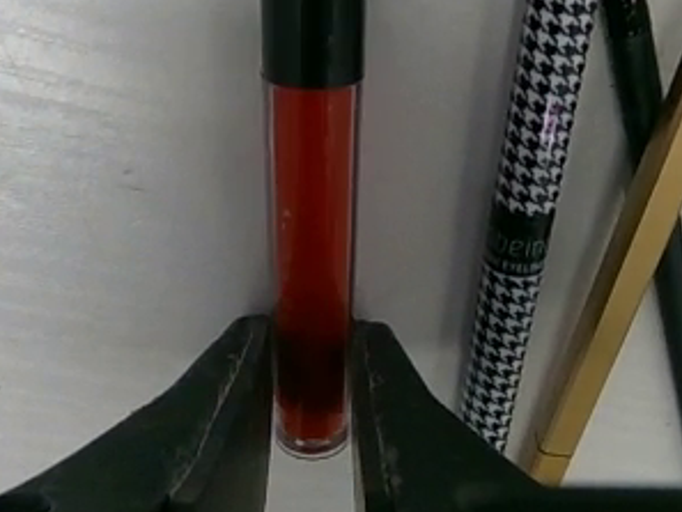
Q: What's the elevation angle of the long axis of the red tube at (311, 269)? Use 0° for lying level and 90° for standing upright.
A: 3 deg
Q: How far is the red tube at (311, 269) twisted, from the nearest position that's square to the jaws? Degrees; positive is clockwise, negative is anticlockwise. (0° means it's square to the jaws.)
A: 1
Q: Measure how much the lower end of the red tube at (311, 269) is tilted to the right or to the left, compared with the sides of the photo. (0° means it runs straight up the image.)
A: 0 deg
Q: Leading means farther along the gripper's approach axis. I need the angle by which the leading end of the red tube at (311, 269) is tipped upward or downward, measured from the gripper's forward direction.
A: 72 deg up
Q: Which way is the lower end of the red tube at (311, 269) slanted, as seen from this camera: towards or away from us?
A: Away
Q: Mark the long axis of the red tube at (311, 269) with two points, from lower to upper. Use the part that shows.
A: (311, 455) and (311, 85)
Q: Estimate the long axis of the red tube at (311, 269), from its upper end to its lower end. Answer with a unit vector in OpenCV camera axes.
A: x=-0.02, y=0.83, z=0.56
